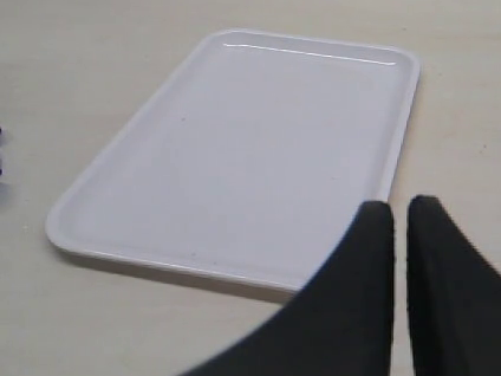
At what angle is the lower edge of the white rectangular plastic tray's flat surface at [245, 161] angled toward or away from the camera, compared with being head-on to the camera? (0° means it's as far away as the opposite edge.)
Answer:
toward the camera by 48 degrees
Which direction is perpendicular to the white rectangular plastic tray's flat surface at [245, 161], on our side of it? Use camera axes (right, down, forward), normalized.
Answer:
[-0.09, -0.71, -0.70]
